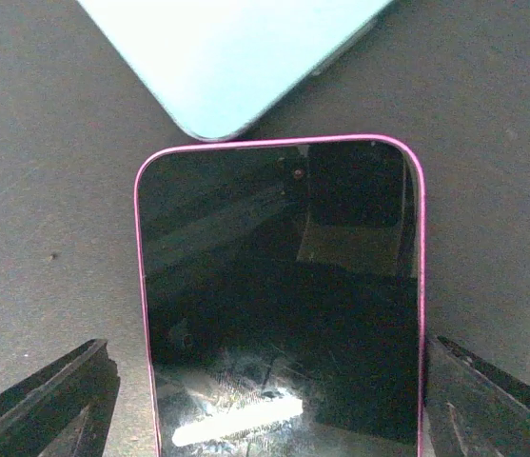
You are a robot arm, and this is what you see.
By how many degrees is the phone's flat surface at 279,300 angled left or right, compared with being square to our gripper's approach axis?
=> 8 degrees left.
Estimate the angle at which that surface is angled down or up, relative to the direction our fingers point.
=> 22 degrees up.
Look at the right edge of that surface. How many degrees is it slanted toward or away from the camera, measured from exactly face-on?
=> 5 degrees toward.
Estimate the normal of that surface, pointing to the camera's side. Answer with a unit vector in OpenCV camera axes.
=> (-0.13, 0.06, -0.99)
